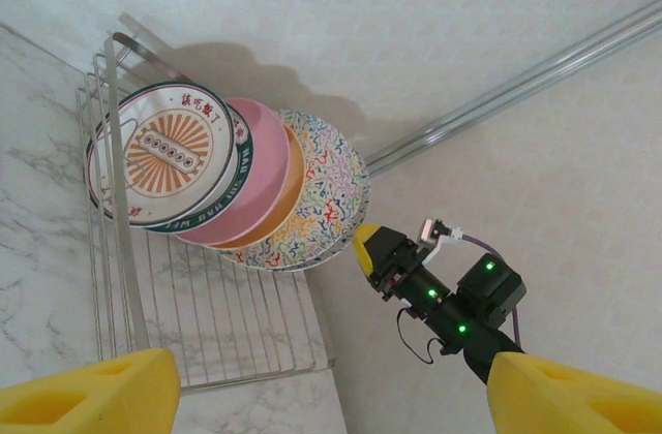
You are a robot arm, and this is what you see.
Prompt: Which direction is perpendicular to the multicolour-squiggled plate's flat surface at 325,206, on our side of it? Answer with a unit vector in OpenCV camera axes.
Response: [0.24, -0.33, -0.91]

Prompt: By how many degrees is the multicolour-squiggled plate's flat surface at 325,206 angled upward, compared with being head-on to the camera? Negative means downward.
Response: 21

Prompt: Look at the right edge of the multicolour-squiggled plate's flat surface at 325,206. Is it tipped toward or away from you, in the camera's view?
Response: away

